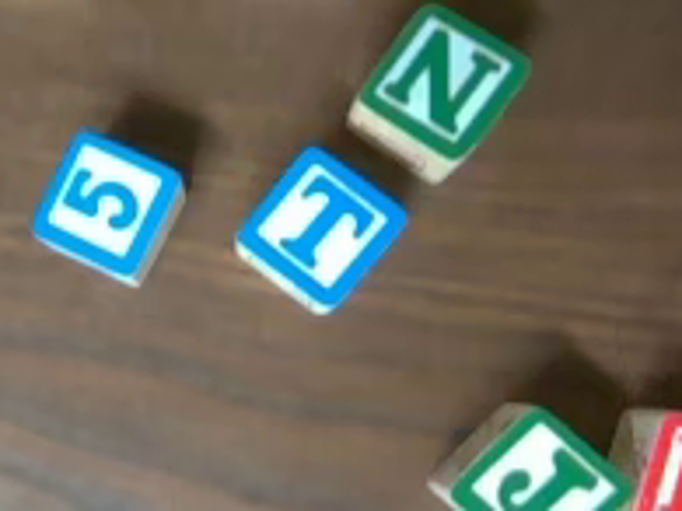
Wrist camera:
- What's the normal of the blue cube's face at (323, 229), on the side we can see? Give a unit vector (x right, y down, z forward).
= x=0.06, y=-0.08, z=-0.99
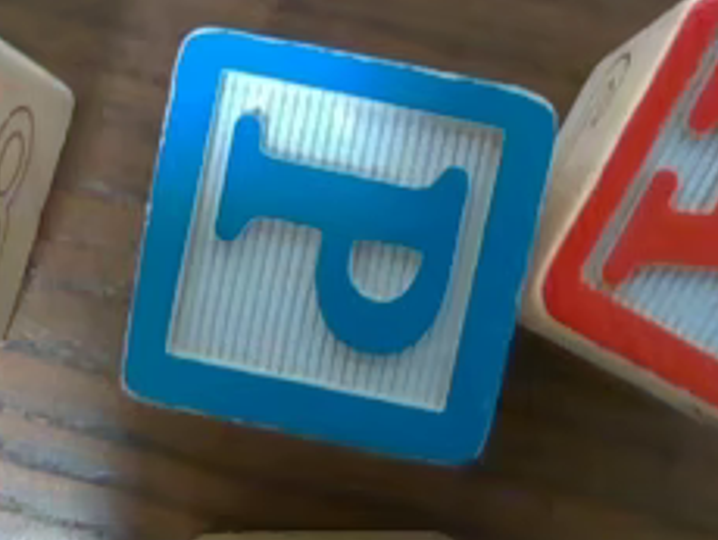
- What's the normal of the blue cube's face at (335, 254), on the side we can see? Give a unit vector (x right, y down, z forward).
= x=0.03, y=0.00, z=-1.00
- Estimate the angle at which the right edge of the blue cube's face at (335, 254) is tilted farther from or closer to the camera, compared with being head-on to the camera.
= 0°
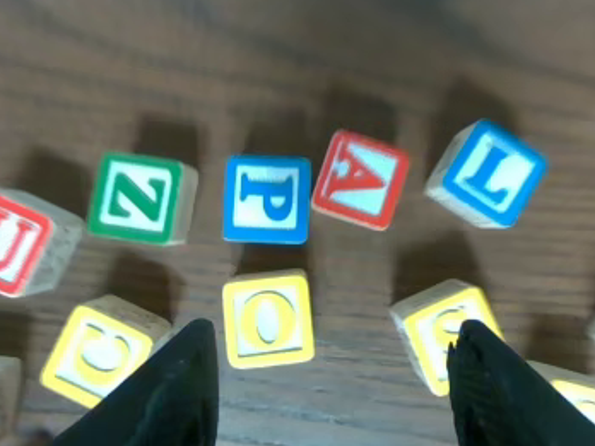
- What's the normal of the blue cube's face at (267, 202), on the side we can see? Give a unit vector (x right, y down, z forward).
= x=-0.02, y=0.00, z=-1.00
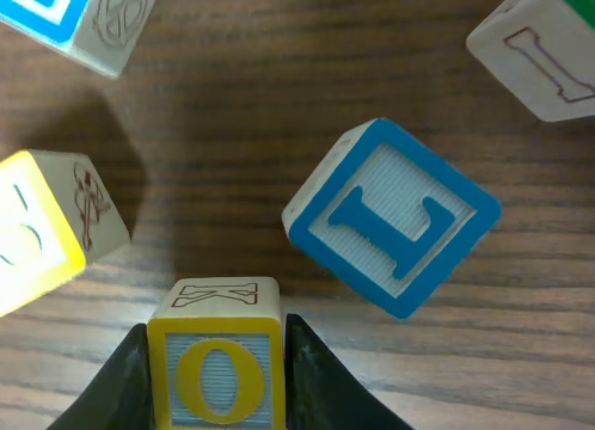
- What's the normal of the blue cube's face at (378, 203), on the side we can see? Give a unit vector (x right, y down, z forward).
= x=0.08, y=0.09, z=-0.99
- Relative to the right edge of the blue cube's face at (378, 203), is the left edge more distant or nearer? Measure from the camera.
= Nearer
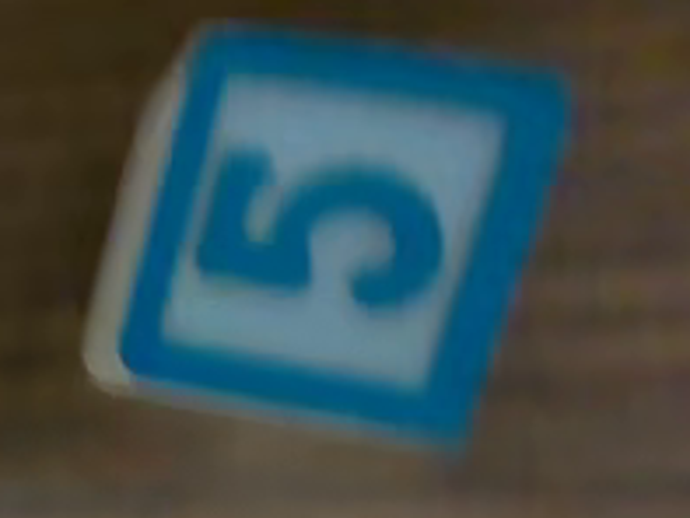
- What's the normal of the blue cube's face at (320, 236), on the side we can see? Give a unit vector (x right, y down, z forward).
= x=0.26, y=-0.08, z=-0.96
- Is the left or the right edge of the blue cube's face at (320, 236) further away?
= Right
